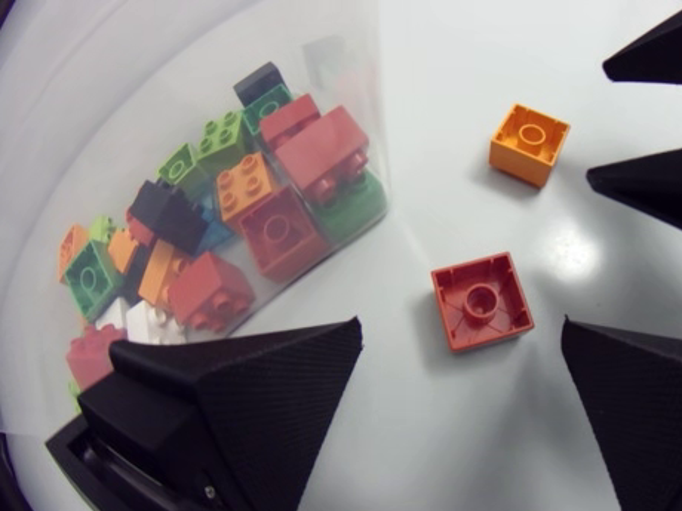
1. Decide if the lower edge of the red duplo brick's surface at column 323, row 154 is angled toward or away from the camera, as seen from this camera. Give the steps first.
Normal (right, down, forward): [0.56, 0.72, -0.42]
Result: Away from the camera.
